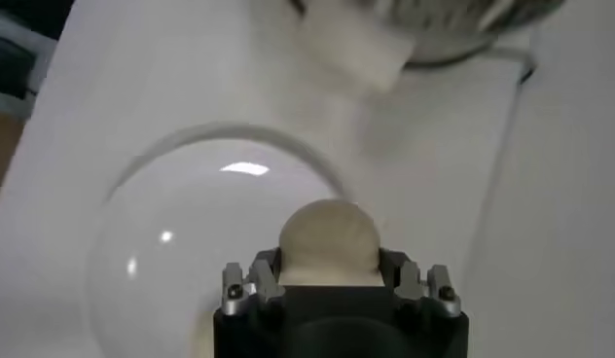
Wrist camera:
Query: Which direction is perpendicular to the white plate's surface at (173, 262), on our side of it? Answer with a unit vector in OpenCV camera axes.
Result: (0.22, 0.05, -0.97)
